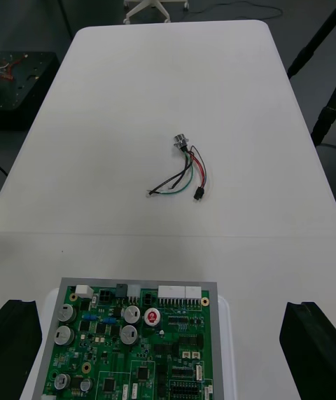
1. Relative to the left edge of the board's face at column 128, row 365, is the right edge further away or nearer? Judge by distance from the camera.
nearer
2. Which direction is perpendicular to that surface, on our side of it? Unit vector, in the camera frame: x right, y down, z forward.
(-0.07, -0.50, -0.86)
